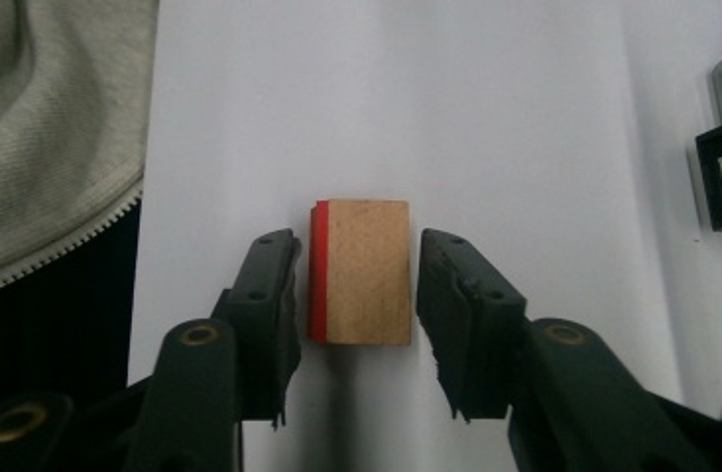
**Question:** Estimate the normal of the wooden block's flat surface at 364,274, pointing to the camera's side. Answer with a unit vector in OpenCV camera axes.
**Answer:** (0.06, -0.15, -0.99)

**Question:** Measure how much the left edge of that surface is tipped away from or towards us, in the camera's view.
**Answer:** towards by 4°

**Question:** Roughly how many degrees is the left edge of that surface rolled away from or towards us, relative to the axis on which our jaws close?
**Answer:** away by 2°

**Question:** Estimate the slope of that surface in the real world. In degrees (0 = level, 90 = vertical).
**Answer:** 1°

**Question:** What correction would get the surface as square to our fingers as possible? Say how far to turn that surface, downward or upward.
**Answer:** turn it down by 27°

